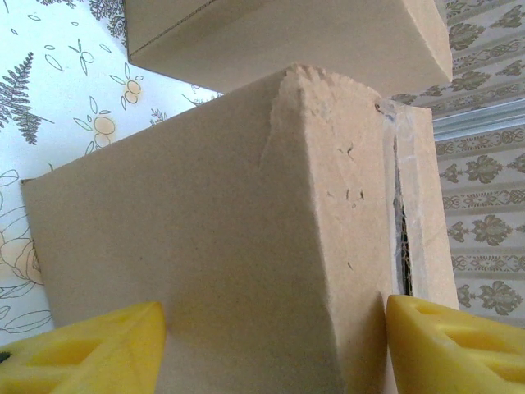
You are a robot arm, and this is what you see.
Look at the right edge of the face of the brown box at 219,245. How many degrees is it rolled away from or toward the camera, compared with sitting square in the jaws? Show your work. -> Normal (right, down, forward): x=-0.57, y=0.11, z=-0.81
Line between the fingertips: x=1.00, y=-0.02, z=-0.02
Result: 34 degrees toward.
